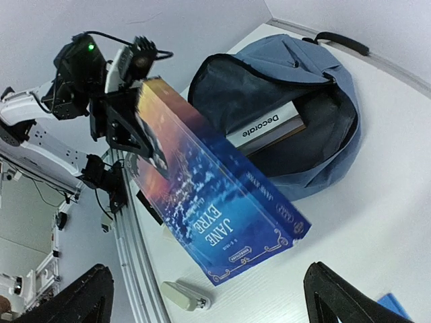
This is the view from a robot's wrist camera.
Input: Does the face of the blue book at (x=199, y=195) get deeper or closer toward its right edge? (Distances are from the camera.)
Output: Closer.
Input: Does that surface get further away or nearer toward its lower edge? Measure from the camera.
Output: Further away.
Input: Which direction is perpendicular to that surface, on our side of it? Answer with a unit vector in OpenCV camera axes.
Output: (-0.61, 0.31, -0.73)
